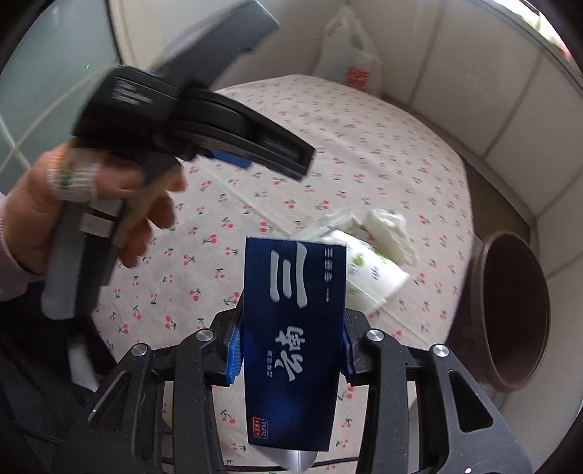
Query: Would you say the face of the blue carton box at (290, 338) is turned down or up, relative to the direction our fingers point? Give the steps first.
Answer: Normal (right, down, forward): x=-0.04, y=-0.16, z=-0.99
Fingers: x=0.00, y=-0.25, z=0.97
Result: Up.
